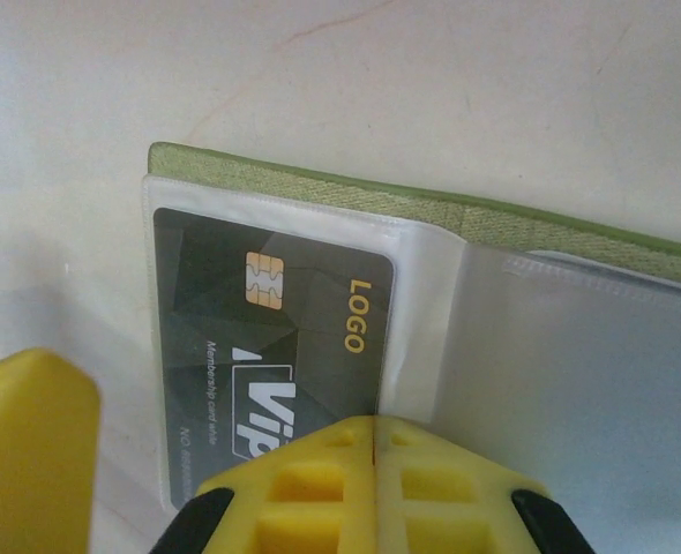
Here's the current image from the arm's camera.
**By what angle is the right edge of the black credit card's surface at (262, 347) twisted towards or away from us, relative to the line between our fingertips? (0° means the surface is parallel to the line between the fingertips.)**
towards us by 26°

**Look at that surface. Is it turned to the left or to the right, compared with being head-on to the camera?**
to the left

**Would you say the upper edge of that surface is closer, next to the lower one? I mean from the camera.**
yep

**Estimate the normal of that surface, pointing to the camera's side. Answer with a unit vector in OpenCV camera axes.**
[-0.50, 0.26, -0.83]

